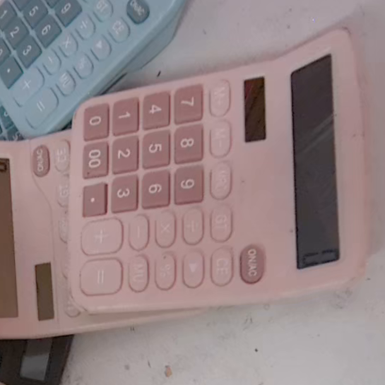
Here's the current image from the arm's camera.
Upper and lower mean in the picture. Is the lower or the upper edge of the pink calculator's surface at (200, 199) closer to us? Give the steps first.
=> Normal (right, down, forward): [-0.09, -0.47, -0.88]
Result: The lower edge.
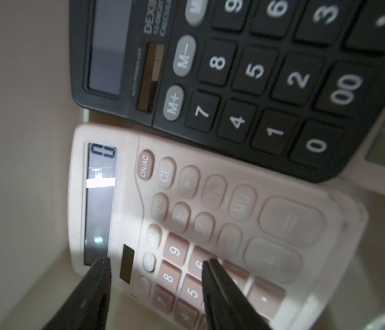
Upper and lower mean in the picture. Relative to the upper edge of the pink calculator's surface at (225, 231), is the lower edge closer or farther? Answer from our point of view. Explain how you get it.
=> Normal (right, down, forward): [-0.25, 0.24, -0.94]
Result: Farther.
